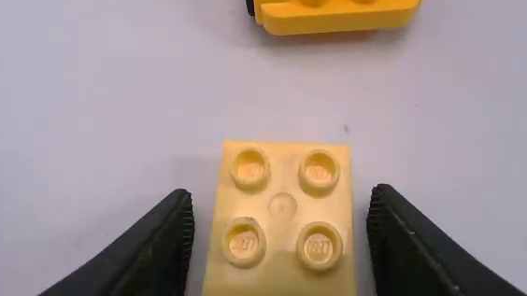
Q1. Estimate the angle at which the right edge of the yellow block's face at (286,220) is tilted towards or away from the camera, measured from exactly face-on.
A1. Towards by 2 degrees

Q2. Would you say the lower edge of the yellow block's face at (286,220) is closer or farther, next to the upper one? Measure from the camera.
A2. Closer

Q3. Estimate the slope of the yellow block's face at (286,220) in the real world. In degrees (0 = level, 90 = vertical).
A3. 2 degrees

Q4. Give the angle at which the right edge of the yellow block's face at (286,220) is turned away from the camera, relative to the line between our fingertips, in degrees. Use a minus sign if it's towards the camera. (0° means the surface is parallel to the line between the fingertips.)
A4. -2

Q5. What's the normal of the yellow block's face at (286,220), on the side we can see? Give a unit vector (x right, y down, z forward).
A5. x=-0.09, y=-0.32, z=-0.94

